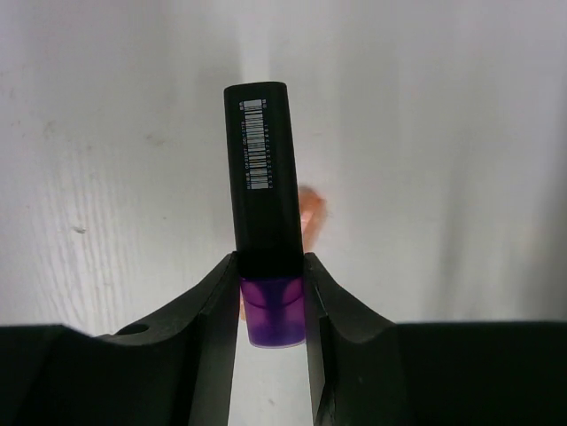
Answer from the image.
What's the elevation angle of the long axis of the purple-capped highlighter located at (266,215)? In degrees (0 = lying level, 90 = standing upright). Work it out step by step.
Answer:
Ends: upper (255,83); lower (277,347)
Axis, lower to upper (right, down, forward): (-0.08, -1.00, -0.01)
Up: (0.14, 0.26, -0.96)
Result: 15°
